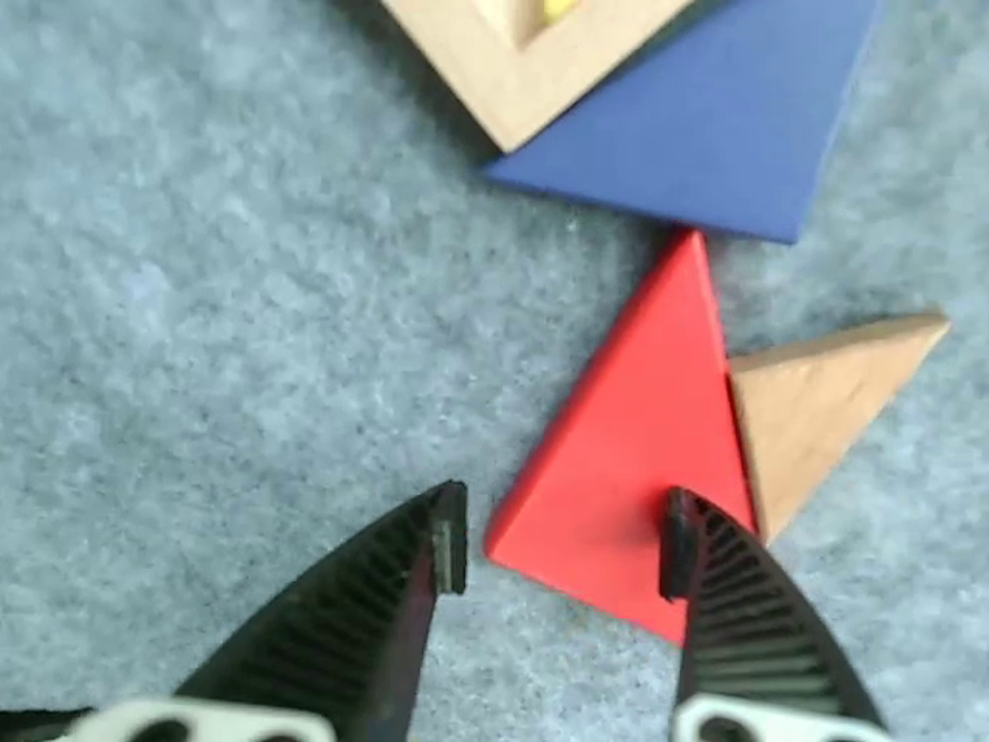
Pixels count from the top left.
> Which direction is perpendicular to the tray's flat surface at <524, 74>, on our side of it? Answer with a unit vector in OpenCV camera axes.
[-0.07, 0.47, -0.88]
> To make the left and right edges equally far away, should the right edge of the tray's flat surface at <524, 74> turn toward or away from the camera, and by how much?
Turn it away from the camera by 2°
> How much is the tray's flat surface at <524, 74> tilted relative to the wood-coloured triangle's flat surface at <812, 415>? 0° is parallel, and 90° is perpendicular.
0°
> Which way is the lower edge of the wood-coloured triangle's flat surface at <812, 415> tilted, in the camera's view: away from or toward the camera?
Away
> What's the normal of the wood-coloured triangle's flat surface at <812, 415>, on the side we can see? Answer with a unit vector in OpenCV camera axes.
[-0.06, 0.47, -0.88]
